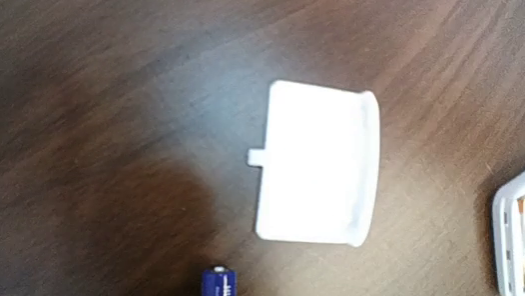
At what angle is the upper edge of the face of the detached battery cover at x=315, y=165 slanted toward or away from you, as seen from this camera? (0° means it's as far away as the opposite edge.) 0°
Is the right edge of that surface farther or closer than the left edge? Farther
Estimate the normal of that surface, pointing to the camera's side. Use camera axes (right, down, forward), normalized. [0.19, -0.05, -0.98]
